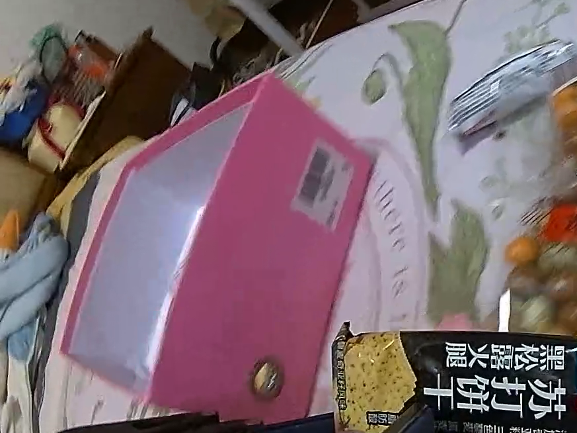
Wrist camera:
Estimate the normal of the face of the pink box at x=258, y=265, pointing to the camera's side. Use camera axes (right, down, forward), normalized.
(0.60, -0.09, -0.80)

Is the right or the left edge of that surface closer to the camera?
Left.

